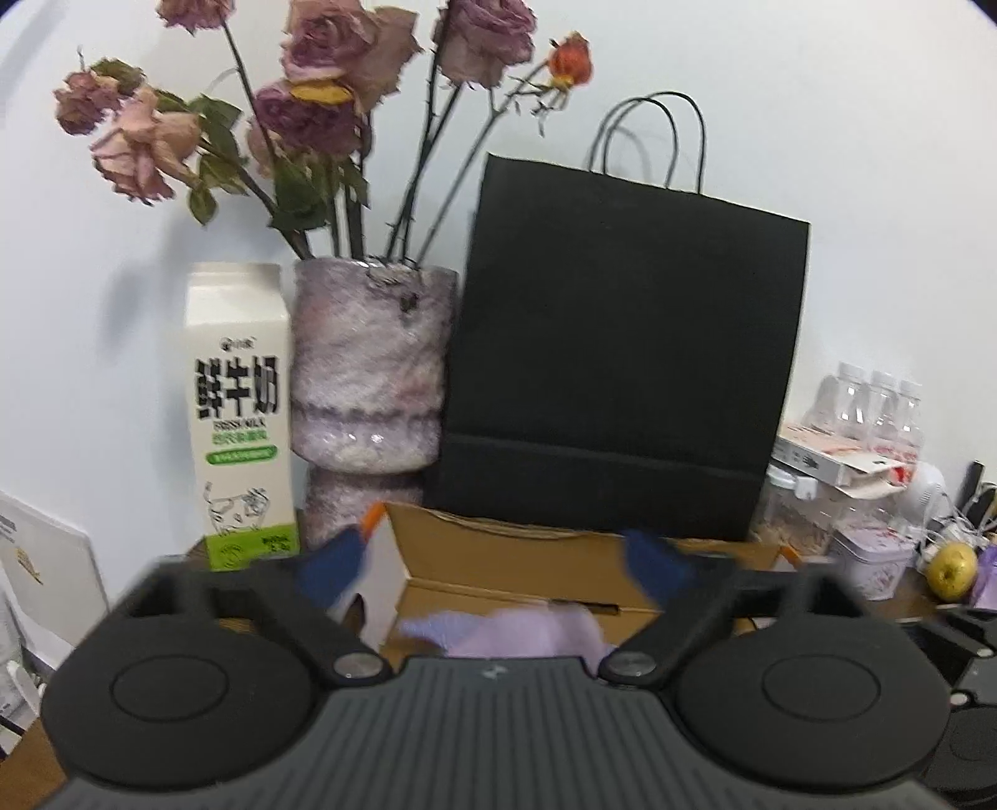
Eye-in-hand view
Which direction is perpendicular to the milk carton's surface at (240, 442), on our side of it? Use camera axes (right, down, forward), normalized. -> [0.57, 0.25, -0.78]
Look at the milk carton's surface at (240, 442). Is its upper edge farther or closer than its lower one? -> Closer
